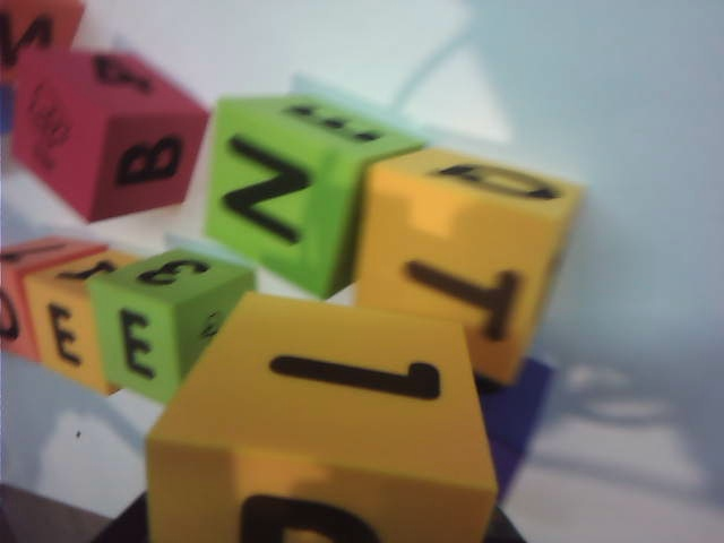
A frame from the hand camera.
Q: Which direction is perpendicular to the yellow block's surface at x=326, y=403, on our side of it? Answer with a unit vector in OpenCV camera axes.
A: x=0.12, y=-0.92, z=-0.37
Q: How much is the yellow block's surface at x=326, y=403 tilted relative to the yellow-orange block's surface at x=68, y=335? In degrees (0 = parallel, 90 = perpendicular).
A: 89 degrees
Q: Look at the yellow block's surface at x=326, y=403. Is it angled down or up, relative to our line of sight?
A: Up
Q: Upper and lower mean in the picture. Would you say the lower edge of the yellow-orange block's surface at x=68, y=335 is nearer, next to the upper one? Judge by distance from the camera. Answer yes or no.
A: No
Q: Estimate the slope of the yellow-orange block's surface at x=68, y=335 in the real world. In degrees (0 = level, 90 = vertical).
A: 0 degrees
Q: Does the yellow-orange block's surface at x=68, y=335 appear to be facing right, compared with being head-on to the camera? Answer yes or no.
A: No
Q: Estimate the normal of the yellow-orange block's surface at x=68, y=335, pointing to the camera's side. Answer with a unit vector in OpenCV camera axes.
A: x=-0.47, y=0.30, z=-0.83
